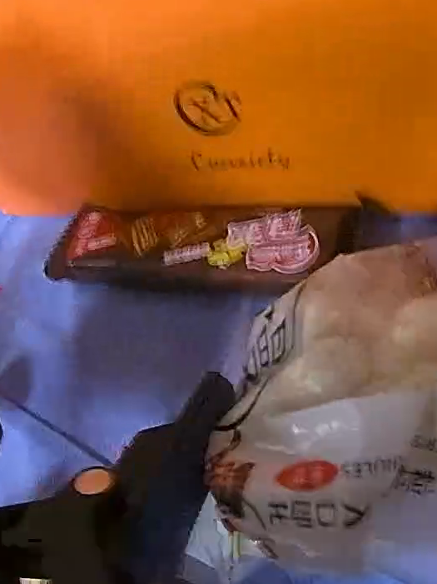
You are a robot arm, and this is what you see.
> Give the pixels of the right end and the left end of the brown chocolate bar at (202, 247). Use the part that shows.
(363, 245) and (44, 249)
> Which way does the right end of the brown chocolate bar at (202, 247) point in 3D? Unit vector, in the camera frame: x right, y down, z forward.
x=0.84, y=0.02, z=-0.54
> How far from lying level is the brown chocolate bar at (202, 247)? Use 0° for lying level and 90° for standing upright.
1 deg
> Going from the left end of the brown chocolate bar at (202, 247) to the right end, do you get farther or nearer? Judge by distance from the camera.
nearer
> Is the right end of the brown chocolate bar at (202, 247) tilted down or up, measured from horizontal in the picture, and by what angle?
1 deg up
